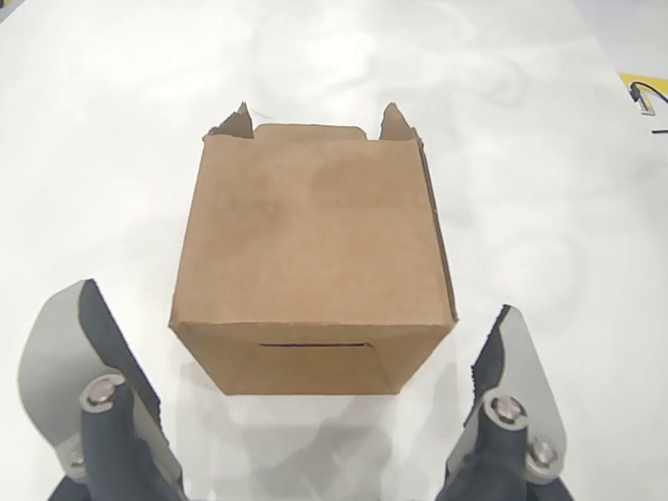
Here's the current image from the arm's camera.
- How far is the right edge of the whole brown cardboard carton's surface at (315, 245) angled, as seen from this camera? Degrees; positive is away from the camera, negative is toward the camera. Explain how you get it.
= Normal (right, down, forward): x=0.06, y=-0.58, z=-0.81
Result: 1
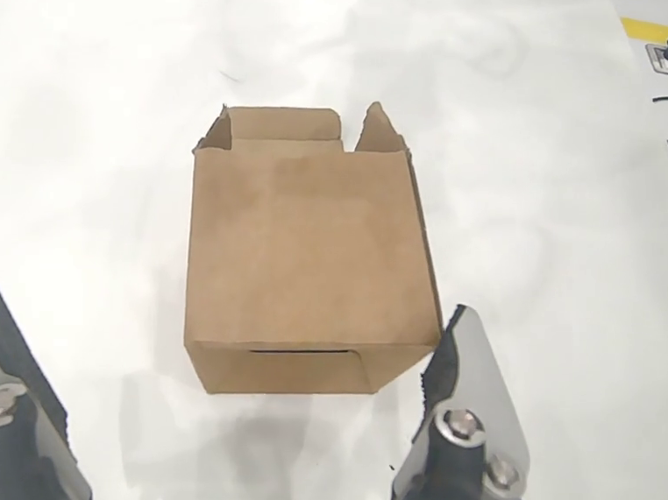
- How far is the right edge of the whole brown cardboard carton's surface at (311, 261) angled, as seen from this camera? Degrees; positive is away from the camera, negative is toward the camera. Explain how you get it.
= Normal (right, down, forward): x=0.16, y=-0.43, z=-0.89
Result: 7
